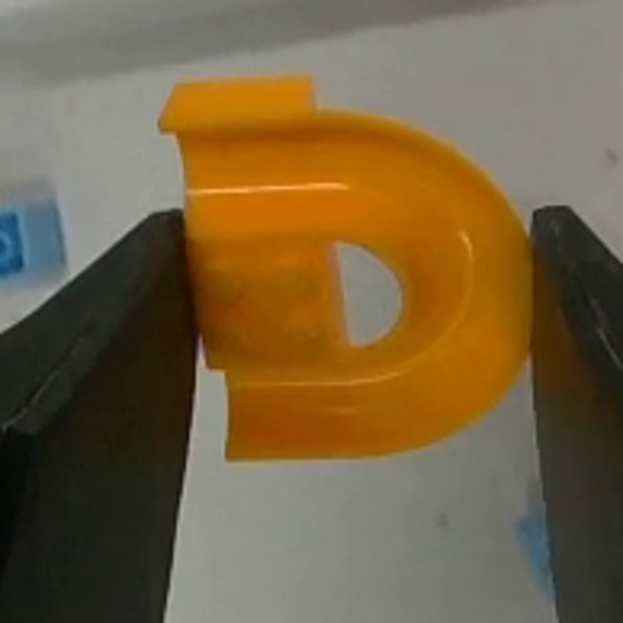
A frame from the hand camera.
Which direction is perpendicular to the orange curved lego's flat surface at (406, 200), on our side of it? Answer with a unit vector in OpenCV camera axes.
(-0.05, 0.30, -0.95)
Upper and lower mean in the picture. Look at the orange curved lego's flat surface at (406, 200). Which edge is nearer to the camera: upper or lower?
upper
